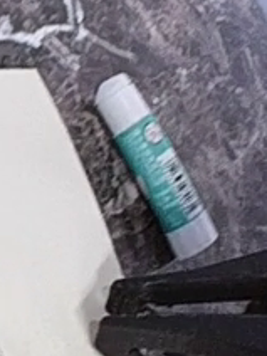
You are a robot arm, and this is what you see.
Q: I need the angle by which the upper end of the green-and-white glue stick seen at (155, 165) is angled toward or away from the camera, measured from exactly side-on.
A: 4° toward.
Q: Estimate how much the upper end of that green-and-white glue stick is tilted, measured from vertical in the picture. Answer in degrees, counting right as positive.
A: -28
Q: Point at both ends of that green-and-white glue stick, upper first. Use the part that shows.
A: (106, 81) and (198, 252)
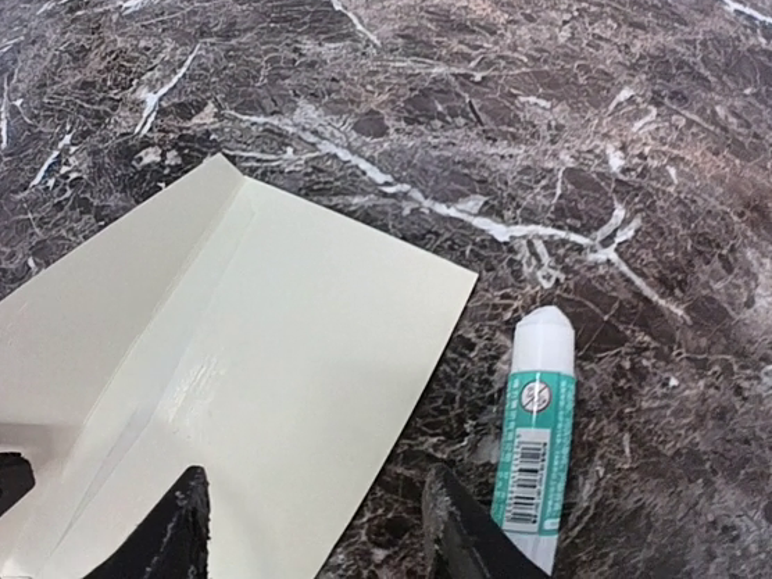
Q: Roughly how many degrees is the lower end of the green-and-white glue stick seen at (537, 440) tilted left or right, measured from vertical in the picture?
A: 5° left.
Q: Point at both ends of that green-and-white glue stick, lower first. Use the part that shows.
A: (520, 572) and (542, 307)
